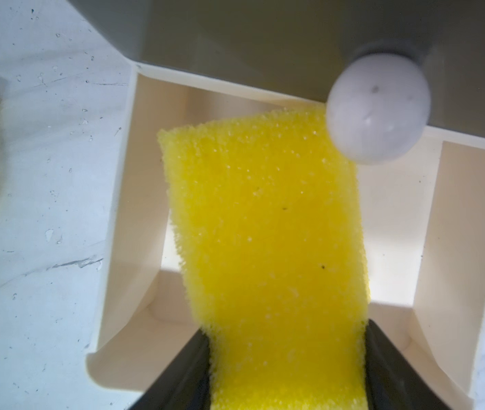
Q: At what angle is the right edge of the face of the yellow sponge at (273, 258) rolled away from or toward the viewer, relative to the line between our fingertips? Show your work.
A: Normal (right, down, forward): (-0.18, 0.04, -0.98)
Line between the fingertips: (0.98, 0.00, -0.20)
Result: 2 deg away.
